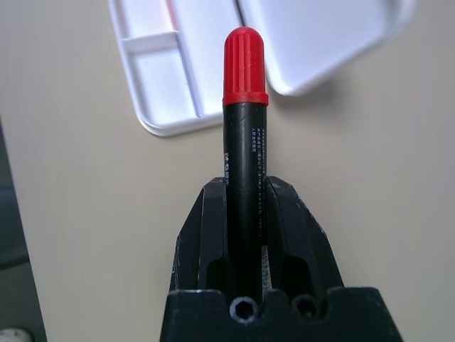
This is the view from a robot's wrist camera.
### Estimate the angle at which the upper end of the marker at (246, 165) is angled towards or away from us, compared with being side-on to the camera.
7° away from us

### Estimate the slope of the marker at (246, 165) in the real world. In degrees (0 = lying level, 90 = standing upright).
3°

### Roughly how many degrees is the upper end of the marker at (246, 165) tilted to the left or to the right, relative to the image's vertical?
1° to the left

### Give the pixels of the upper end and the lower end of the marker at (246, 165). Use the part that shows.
(243, 27) and (248, 302)

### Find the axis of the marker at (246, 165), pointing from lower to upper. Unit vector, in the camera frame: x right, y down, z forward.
x=-0.01, y=-1.00, z=0.08

